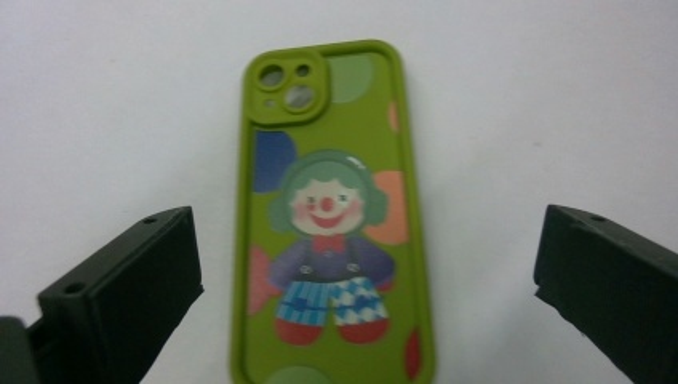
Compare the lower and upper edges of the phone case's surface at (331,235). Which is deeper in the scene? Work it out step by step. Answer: Normal (right, down, forward): [-0.12, -0.29, -0.95]
Result: upper
